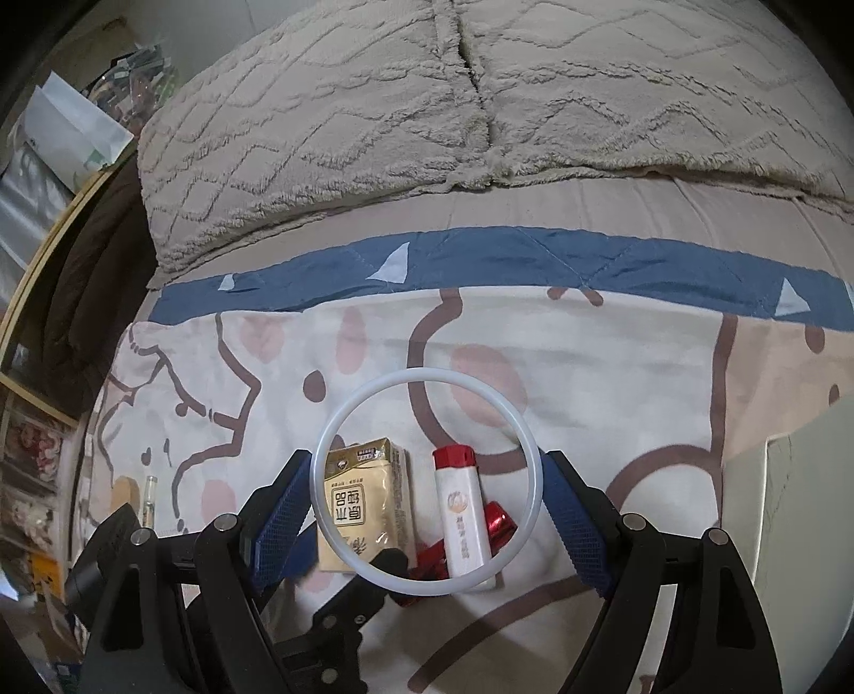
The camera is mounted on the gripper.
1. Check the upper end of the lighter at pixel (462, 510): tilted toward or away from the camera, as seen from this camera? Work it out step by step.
Ends: upper (452, 443); lower (471, 576)
Axis, lower to upper (right, down, forward): [-0.09, -0.76, 0.64]
Result: Away from the camera
